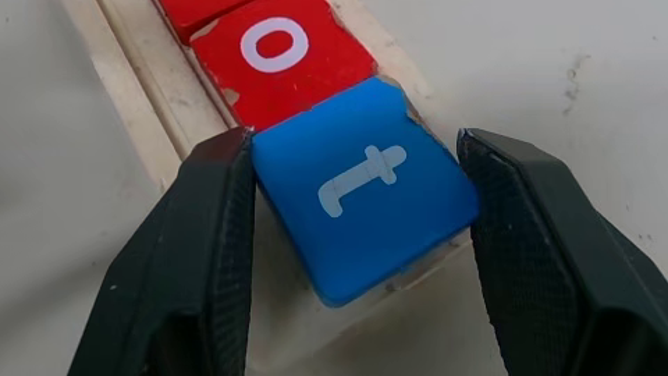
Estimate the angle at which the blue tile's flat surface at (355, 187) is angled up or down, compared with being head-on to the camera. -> 26 degrees up
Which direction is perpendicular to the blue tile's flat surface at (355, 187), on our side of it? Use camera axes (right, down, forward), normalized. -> x=-0.01, y=-0.43, z=-0.90
